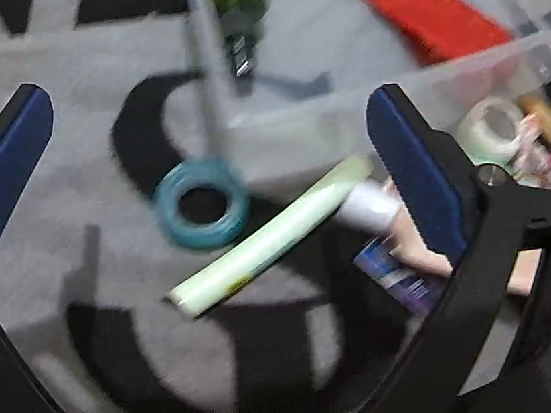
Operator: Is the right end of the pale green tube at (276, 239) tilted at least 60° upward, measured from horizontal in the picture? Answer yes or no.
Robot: no
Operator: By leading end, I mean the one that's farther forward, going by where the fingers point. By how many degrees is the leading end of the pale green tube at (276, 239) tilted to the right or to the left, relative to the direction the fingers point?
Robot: 55° right
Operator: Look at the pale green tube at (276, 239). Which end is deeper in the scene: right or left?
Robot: right
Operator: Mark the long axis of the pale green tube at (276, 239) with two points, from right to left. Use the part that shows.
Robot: (366, 158) and (176, 308)
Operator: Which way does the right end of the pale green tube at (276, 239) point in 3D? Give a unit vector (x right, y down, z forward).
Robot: (0.73, -0.61, 0.32)
